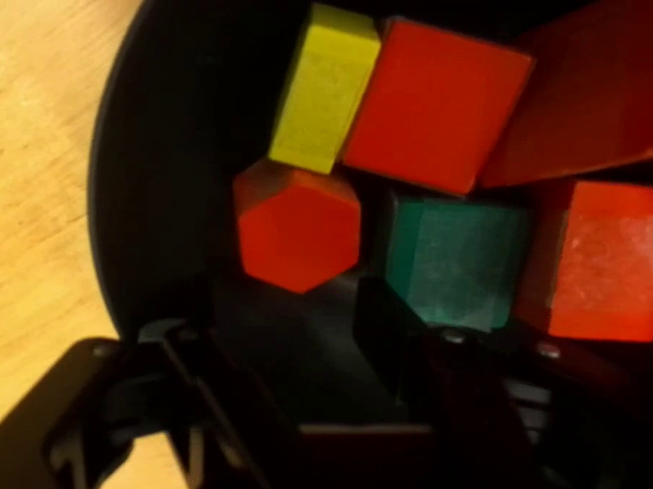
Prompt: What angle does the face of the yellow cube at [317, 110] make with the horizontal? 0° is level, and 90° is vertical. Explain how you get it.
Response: Normal (right, down, forward): (0.07, 0.48, -0.88)
Up: (0.07, 0.42, -0.90)
Result: 3°.

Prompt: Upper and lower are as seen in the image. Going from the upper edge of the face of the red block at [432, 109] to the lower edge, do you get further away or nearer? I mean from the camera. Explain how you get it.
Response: Normal (right, down, forward): (0.04, 0.42, -0.91)
Result: Further away.

